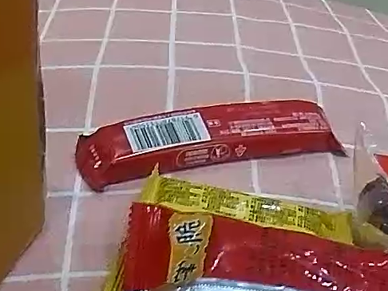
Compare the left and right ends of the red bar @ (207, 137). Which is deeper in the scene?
The right end.

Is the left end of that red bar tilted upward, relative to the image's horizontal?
No.

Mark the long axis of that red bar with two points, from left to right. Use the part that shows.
(75, 162) and (342, 123)

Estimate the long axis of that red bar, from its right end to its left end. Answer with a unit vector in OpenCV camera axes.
(-0.93, 0.14, -0.35)

